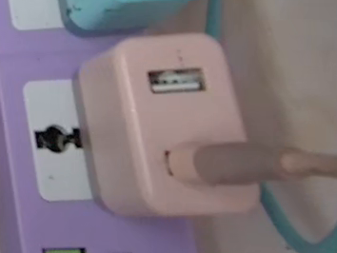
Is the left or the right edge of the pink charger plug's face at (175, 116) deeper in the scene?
Right

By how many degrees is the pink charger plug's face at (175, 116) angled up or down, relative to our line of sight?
Up by 7 deg

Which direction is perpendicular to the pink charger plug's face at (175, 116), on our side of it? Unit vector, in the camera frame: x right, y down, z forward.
[0.32, -0.10, -0.94]

